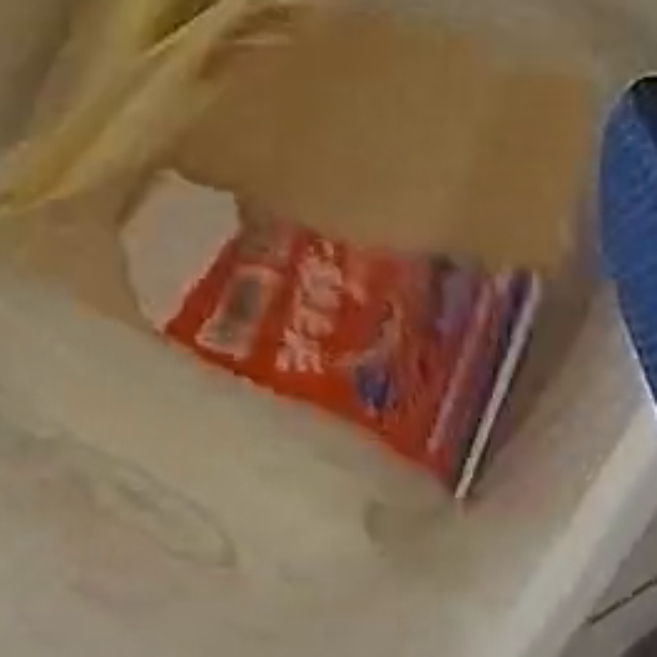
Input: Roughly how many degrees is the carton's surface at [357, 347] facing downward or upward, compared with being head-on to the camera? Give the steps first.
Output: Normal (right, down, forward): x=-0.09, y=0.03, z=-1.00
Result: Downward by 3°
